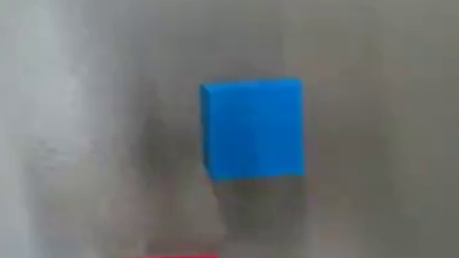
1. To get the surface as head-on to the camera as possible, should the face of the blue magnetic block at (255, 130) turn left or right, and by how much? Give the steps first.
Normal (right, down, forward): x=0.13, y=0.05, z=-0.99
Result: turn it left by 10 degrees
